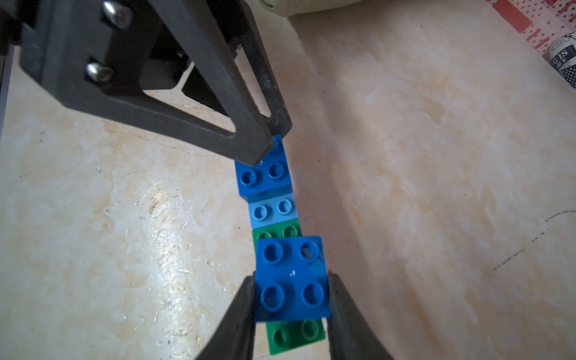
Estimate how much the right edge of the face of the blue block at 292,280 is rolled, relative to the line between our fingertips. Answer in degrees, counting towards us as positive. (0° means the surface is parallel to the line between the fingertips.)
-2

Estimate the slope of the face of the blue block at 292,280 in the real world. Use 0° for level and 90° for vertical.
7°

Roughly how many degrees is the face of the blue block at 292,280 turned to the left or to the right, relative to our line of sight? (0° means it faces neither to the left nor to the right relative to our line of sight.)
right by 3°

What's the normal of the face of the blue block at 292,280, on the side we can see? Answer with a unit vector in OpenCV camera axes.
[0.03, -0.45, -0.89]

